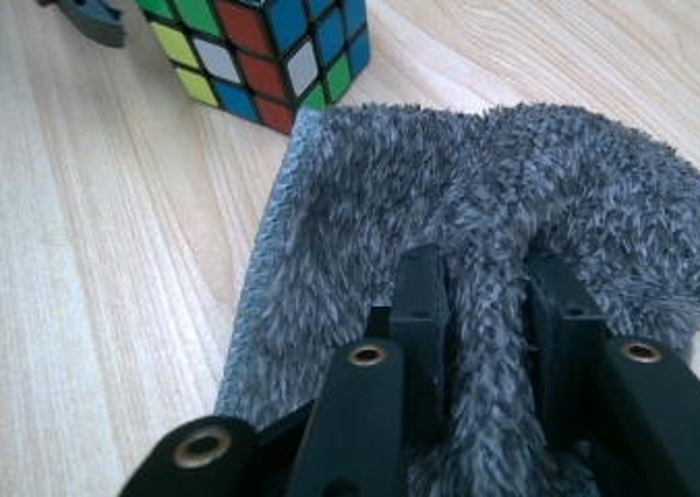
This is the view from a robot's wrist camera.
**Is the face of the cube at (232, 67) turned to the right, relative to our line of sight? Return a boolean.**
false

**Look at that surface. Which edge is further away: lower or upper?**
the lower edge

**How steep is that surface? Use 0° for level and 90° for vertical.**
89°

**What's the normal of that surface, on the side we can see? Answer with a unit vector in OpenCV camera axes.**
[-0.47, 0.79, -0.40]

